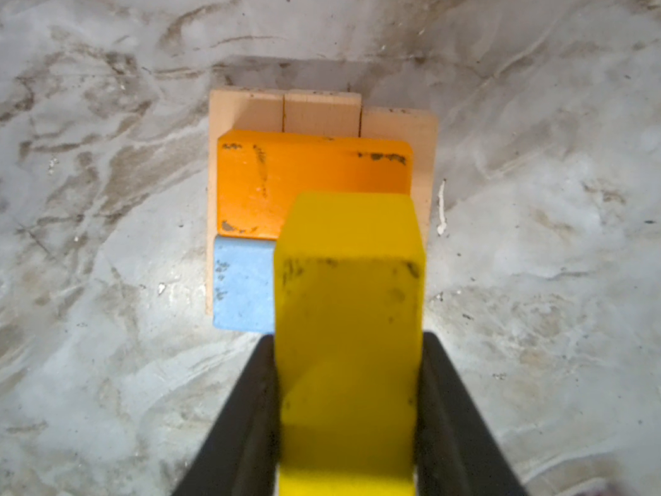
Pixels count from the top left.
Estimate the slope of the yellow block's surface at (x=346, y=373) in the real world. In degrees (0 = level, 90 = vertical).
3 degrees.
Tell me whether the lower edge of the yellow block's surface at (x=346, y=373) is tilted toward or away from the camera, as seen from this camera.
Away.
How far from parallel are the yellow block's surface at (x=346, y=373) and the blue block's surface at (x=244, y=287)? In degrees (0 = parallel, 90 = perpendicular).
3 degrees.
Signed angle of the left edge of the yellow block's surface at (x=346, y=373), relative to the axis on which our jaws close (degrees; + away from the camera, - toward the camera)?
1
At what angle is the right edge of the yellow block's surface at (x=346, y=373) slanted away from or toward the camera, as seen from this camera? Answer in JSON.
{"direction": "none", "degrees": 0}
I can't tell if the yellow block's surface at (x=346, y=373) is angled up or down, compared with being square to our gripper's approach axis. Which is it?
Up.
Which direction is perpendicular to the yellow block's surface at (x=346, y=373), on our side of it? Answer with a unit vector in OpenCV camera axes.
x=-0.04, y=0.40, z=-0.92
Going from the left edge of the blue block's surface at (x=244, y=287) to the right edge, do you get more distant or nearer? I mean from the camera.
Nearer.
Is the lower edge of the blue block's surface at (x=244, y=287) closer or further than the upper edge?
Further.
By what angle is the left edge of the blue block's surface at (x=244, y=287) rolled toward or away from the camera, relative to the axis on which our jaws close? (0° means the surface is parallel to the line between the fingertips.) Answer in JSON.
{"direction": "away", "degrees": 4}
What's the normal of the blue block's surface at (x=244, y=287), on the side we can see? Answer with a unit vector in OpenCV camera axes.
x=-0.09, y=0.43, z=-0.90
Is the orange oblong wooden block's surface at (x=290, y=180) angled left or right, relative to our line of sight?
Left.
